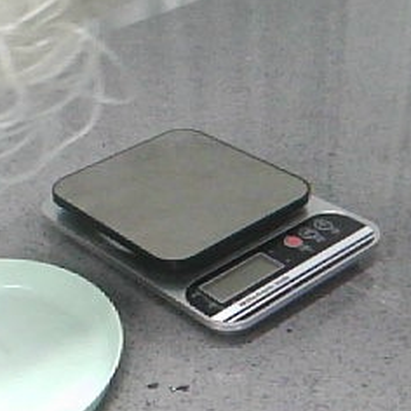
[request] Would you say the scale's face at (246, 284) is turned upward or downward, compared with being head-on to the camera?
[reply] Upward
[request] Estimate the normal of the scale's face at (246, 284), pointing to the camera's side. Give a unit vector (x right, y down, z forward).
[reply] [0.06, -0.82, -0.57]
